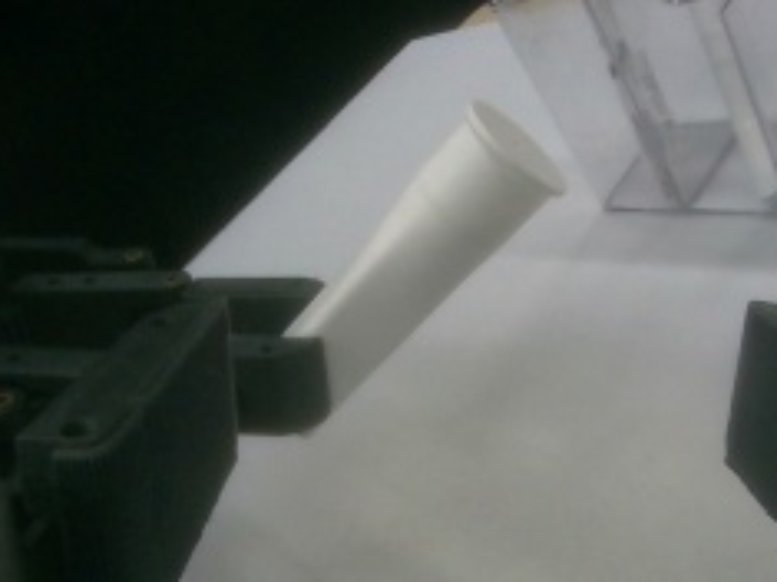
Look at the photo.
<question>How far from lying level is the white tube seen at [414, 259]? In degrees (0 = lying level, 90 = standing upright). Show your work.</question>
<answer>Ends: upper [526, 136]; lower [304, 381]
Axis, lower to upper (right, down, forward): x=0.60, y=-0.66, z=-0.44
Up: x=-0.54, y=-0.68, z=-0.49
Result: 20 degrees</answer>
